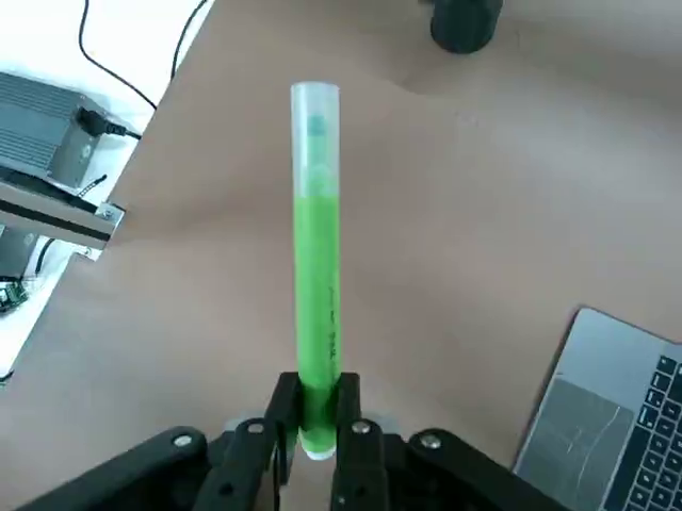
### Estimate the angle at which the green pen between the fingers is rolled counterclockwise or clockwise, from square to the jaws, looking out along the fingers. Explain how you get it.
Ends: lower 320,459; upper 314,82
Axis, upper to lower (right, down, forward): x=0.01, y=0.99, z=0.14
Fingers: x=0.02, y=-0.11, z=0.99
Result: 0°

